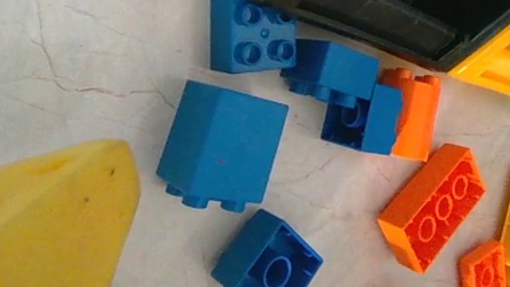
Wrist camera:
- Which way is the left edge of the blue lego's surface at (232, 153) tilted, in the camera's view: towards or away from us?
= Towards
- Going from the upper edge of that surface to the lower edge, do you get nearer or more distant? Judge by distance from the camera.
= More distant
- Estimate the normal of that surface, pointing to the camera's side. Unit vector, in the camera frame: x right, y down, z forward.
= x=0.47, y=0.20, z=-0.86
